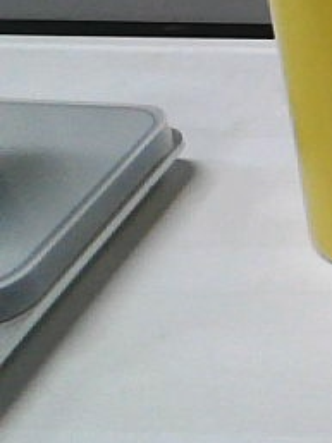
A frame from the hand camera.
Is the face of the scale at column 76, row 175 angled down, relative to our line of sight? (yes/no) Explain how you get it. Normal (right, down, forward): x=-0.22, y=-0.79, z=-0.58
Result: No
